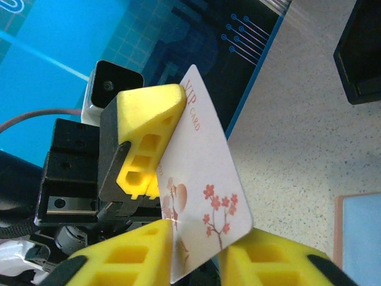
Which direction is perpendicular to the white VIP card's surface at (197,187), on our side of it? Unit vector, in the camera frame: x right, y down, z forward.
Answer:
[-0.84, -0.19, -0.50]
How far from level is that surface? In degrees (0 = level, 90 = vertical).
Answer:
21 degrees
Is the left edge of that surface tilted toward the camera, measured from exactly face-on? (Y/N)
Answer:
N
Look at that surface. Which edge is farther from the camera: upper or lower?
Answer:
Upper
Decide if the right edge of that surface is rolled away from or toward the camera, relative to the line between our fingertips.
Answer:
Toward
